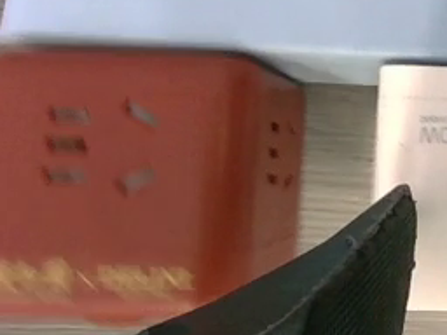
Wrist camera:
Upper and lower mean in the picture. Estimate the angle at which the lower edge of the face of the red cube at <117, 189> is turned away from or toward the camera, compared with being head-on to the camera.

3° toward.

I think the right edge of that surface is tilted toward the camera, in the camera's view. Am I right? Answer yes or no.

Yes.

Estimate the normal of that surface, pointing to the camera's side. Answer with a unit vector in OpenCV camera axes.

x=-0.28, y=-0.07, z=-0.96

